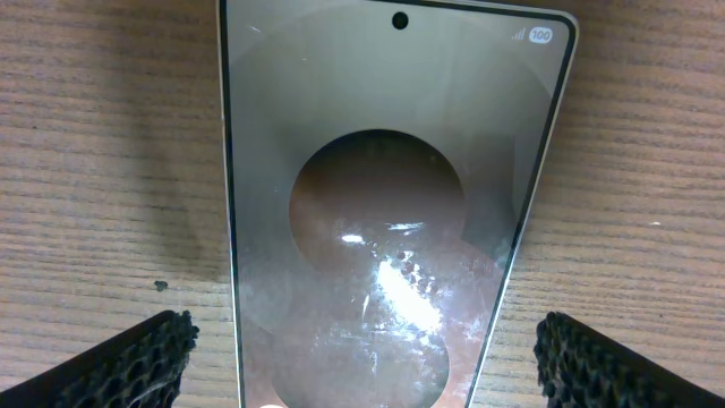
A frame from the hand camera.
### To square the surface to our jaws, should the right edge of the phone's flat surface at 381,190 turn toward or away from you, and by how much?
turn it toward me by 1°

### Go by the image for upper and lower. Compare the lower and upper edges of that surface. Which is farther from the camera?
lower

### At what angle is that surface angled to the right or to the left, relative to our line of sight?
right by 3°

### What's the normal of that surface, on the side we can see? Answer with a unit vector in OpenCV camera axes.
[0.01, 0.37, -0.93]

